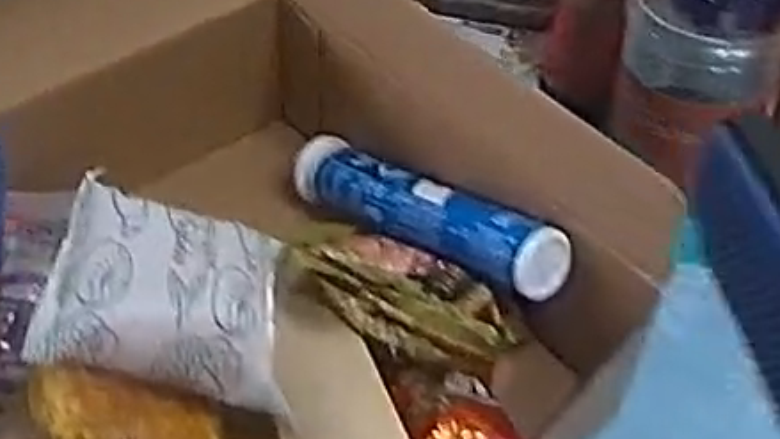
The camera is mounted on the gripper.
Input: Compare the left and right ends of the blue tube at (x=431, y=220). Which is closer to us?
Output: Right.
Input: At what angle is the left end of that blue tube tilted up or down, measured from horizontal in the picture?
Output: 23° up.
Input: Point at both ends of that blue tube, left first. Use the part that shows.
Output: (x=294, y=160) and (x=569, y=276)
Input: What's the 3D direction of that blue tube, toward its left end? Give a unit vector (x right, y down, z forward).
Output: [-0.65, -0.30, 0.70]
